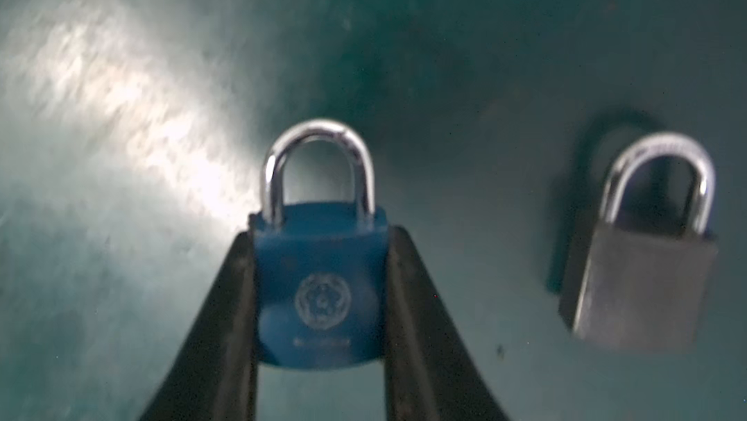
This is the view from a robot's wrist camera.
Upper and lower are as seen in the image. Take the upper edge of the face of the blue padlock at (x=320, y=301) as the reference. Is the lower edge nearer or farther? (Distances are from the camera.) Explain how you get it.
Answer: Normal (right, down, forward): x=0.17, y=0.30, z=-0.94
Result: Farther.
